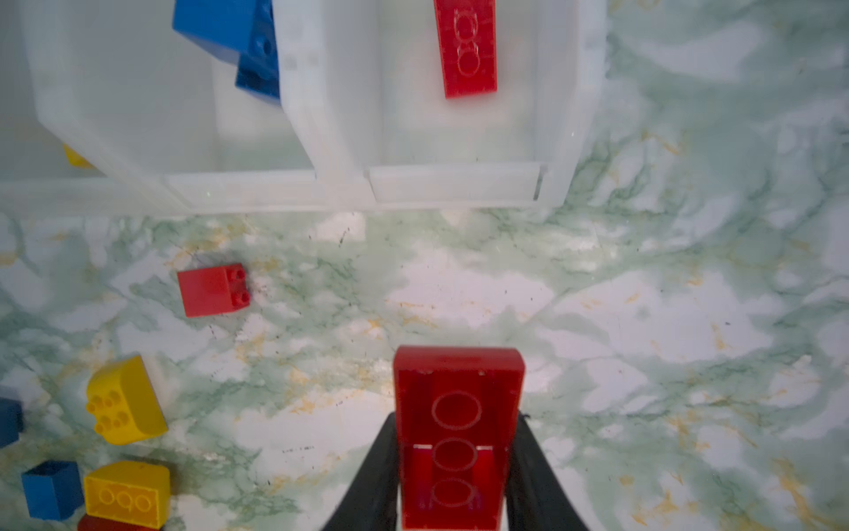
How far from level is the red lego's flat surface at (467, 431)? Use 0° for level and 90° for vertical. 15°
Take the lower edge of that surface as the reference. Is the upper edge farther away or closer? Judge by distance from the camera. closer
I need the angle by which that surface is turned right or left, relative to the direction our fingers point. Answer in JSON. {"direction": "left", "degrees": 2}
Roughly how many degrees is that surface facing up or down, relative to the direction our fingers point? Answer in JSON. {"direction": "up", "degrees": 6}
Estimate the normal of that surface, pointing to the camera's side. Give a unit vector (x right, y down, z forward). (-0.08, 0.38, -0.92)
